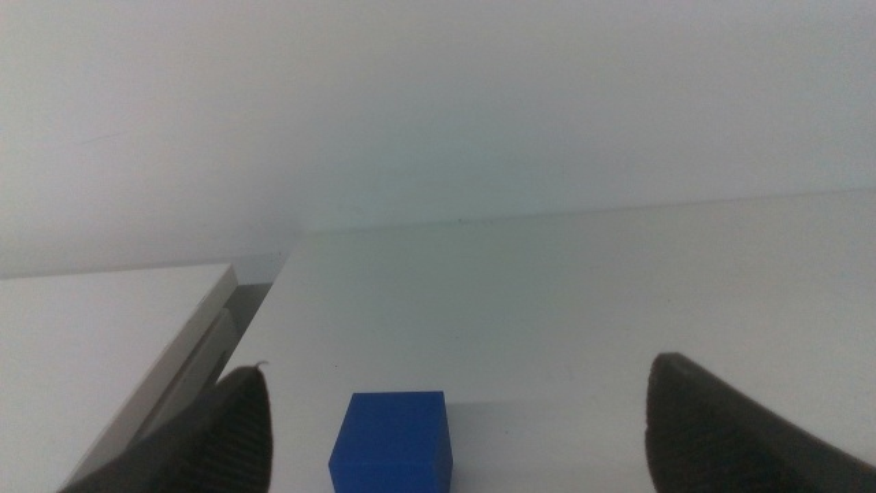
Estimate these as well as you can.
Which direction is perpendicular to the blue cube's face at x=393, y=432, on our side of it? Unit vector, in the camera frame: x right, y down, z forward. x=-0.12, y=-0.87, z=-0.48
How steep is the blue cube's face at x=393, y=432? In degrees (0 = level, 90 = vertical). 2 degrees
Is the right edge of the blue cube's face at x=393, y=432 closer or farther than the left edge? closer
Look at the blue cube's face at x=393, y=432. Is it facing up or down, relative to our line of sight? up
